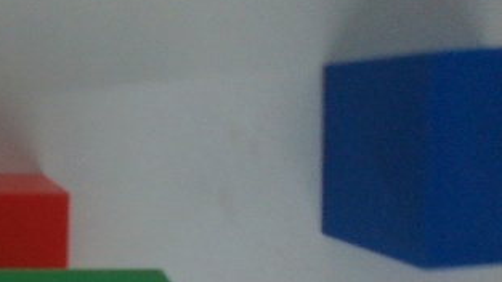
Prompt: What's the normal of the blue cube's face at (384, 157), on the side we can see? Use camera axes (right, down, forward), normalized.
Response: x=-0.91, y=0.01, z=-0.42

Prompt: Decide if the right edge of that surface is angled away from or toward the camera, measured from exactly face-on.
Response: Toward the camera.

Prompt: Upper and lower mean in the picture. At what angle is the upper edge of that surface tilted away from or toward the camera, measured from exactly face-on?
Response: Toward the camera by 1°.

